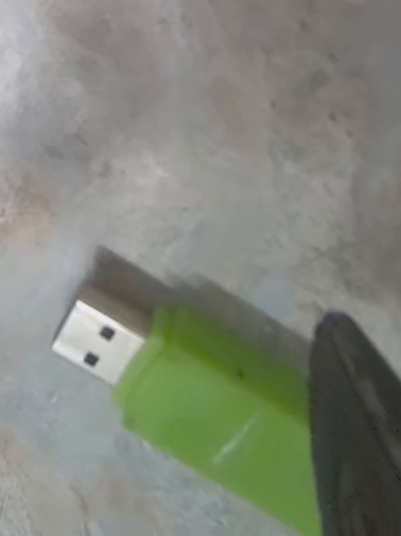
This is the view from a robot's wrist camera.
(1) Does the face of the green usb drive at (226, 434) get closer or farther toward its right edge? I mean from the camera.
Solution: closer
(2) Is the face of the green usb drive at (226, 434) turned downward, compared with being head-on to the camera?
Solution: yep
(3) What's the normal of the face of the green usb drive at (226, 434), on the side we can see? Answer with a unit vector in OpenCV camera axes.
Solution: x=-0.10, y=0.68, z=-0.73
